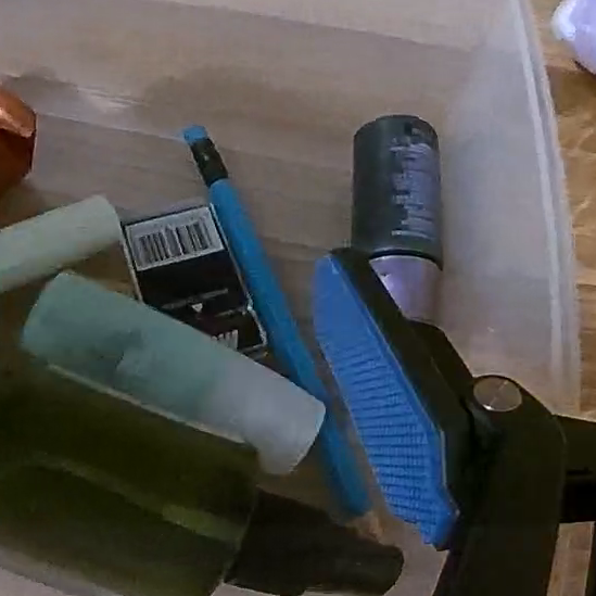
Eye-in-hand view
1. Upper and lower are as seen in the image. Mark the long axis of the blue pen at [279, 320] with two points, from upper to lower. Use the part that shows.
[190, 126] and [362, 513]
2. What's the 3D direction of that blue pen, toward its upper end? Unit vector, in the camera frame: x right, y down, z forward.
[-0.41, -0.85, 0.32]
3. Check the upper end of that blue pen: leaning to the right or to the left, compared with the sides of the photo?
to the left
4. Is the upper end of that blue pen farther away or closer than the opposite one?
farther away
